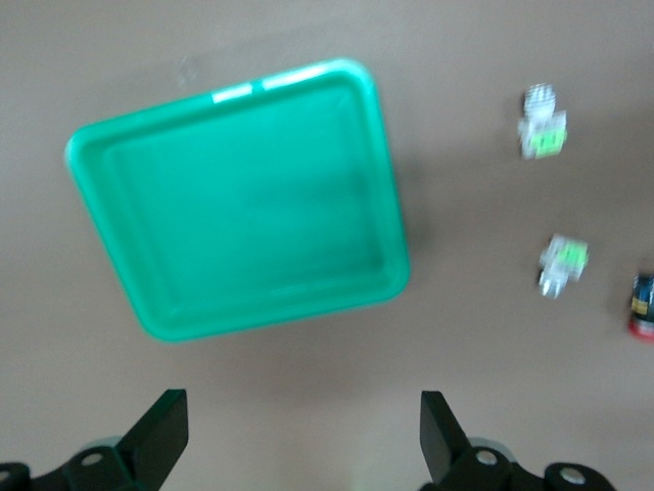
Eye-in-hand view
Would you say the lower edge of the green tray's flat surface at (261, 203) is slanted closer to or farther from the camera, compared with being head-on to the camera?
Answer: Farther from the camera
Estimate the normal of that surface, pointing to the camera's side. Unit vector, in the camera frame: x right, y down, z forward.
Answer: x=-0.03, y=0.35, z=-0.93
